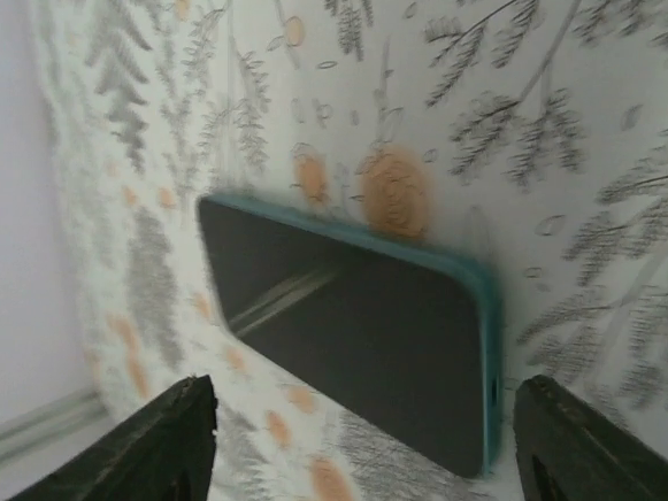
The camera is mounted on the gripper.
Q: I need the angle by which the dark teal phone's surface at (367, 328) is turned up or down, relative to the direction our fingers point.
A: down by 1°
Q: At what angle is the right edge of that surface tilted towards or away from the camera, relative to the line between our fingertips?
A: towards the camera by 44°
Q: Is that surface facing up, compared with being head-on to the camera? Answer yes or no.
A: no
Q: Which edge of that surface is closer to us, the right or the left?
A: the right edge
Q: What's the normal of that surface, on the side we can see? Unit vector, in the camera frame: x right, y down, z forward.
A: (-0.73, 0.35, -0.59)
